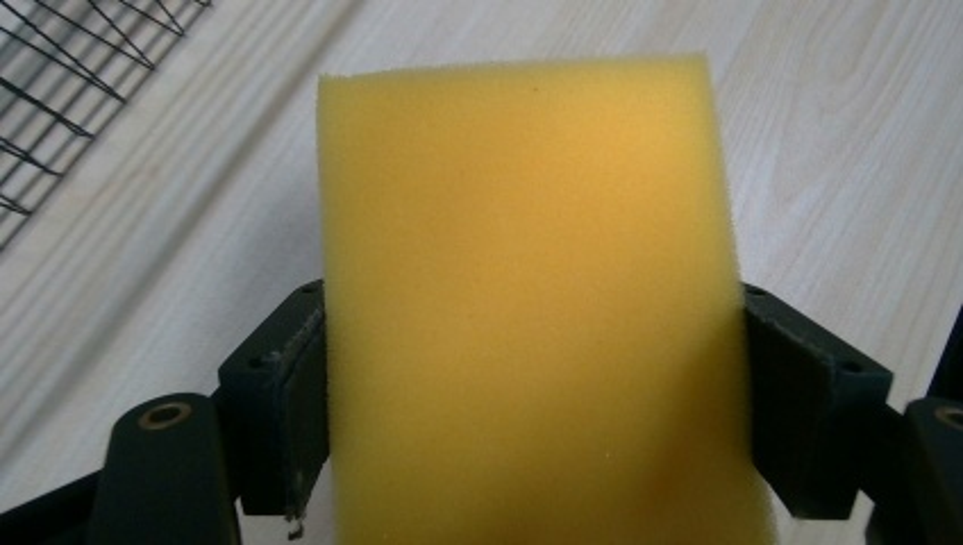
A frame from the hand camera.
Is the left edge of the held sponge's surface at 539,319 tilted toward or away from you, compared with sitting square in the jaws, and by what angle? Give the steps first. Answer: Normal (right, down, forward): x=0.03, y=-0.04, z=-1.00
Line between the fingertips: x=1.00, y=0.00, z=0.00
Result: Toward me by 2 deg.
